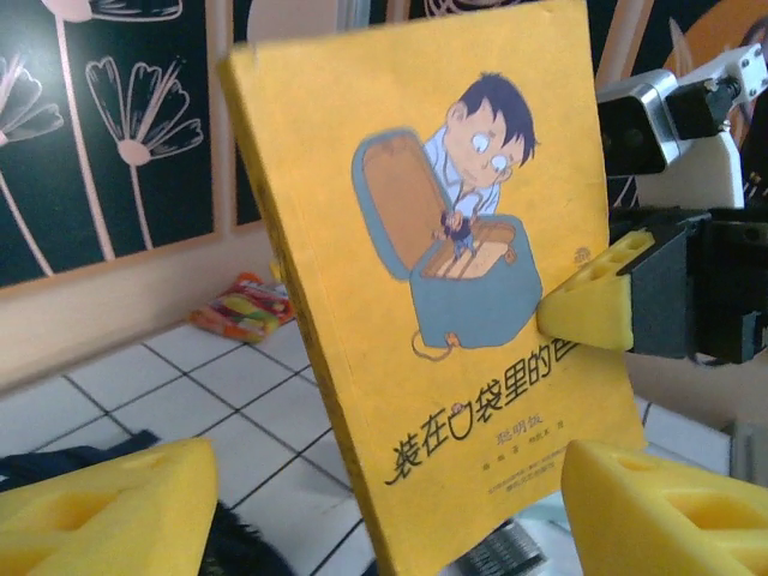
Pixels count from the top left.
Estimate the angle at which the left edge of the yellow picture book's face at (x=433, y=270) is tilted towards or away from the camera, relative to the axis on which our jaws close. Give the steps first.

Normal (right, down, forward): (0.41, 0.14, -0.90)
Line between the fingertips: (1.00, 0.00, 0.00)
Result: 24 deg towards the camera

